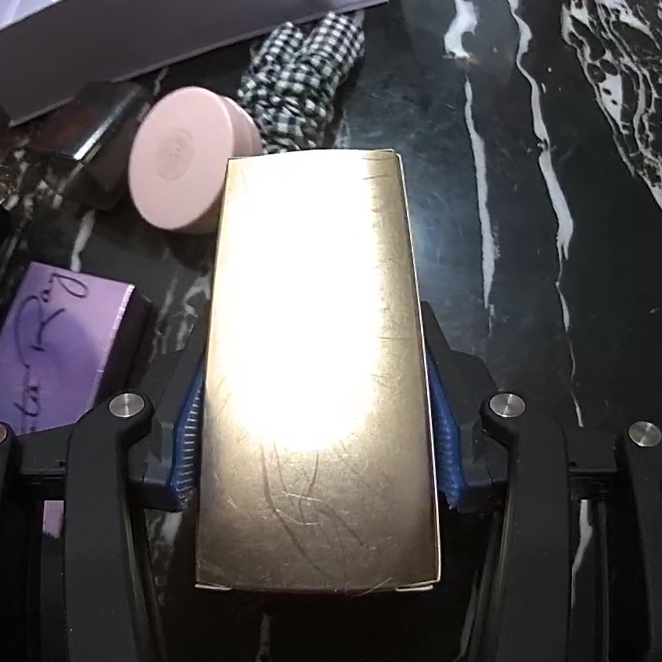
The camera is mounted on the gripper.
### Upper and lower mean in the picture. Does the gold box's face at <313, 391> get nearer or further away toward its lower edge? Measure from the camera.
nearer

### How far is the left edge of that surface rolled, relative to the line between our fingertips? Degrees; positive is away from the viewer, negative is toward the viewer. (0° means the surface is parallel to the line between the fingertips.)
4

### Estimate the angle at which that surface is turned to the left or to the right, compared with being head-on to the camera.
left by 4 degrees

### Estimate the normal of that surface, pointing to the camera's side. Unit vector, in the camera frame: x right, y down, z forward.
x=-0.04, y=-0.33, z=-0.94

